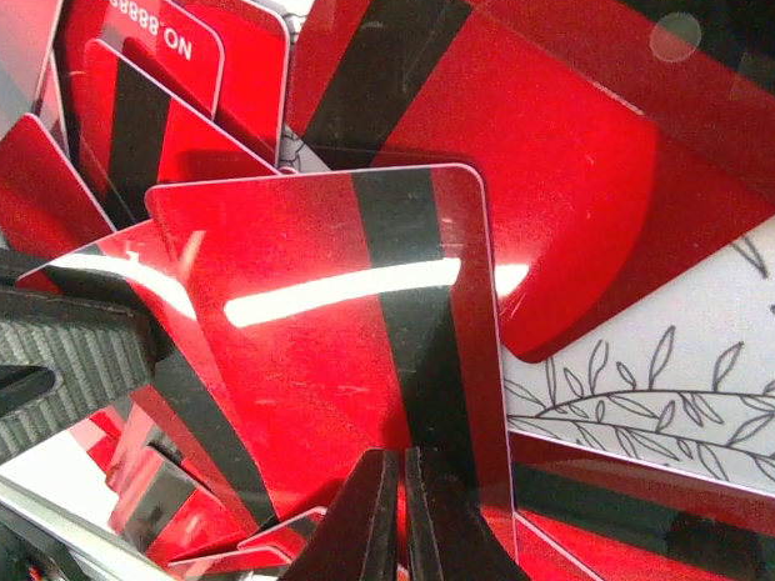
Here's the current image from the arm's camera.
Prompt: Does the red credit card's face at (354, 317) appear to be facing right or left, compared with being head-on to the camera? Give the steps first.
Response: Normal (right, down, forward): (-0.41, 0.47, -0.78)
Result: left

